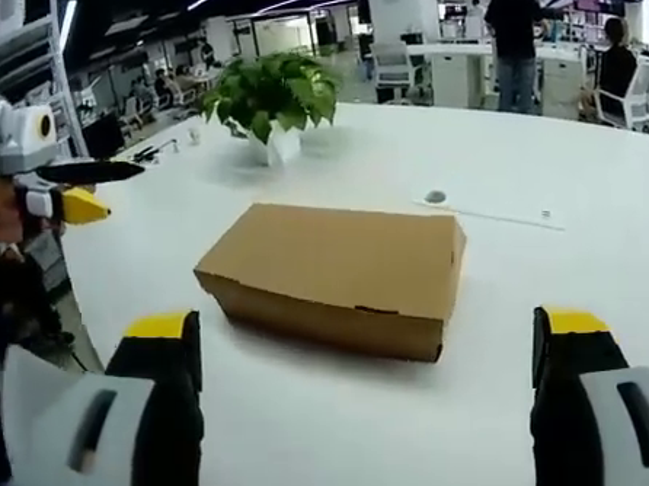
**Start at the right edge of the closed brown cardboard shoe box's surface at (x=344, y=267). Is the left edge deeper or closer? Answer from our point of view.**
deeper

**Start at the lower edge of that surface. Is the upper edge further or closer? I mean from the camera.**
further

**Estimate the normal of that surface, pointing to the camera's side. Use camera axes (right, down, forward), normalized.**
x=-0.20, y=-0.75, z=-0.62

